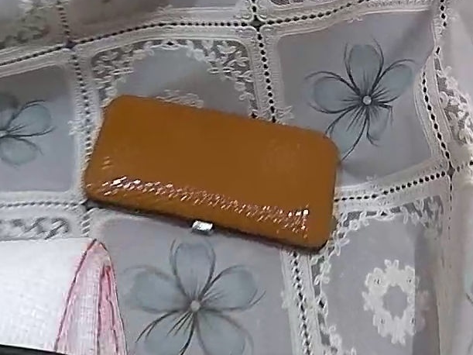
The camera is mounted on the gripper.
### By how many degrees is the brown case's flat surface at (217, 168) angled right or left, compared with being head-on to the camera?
right by 4°

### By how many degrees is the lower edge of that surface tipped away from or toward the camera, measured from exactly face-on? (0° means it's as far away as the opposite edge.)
toward the camera by 33°

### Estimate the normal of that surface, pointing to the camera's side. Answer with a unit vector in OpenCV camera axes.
[0.09, -0.53, -0.84]

